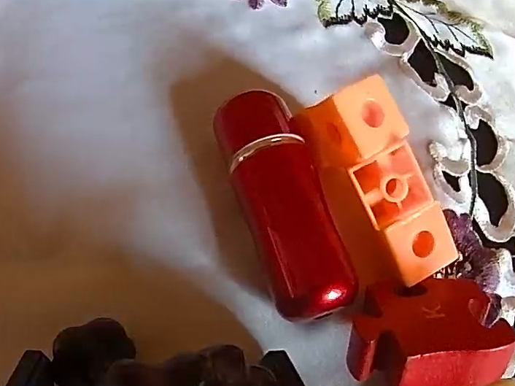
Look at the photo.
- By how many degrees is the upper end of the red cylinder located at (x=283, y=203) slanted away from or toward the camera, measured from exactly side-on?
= away by 20°
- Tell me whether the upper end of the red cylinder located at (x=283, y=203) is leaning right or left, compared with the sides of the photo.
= left
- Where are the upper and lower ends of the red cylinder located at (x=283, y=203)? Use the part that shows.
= (x=241, y=93) and (x=319, y=316)
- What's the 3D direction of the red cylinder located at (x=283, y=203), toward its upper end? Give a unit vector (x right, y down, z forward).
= x=-0.30, y=-0.88, z=0.35
